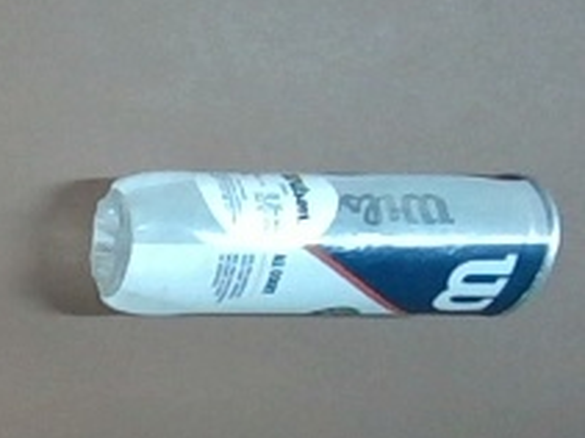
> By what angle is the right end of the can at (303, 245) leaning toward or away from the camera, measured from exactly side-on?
29 degrees away.
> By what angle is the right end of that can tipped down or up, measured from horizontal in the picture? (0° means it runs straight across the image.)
0 degrees.
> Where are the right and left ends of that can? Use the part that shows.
(557, 245) and (92, 245)
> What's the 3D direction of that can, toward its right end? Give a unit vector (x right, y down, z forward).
[0.88, 0.04, 0.47]
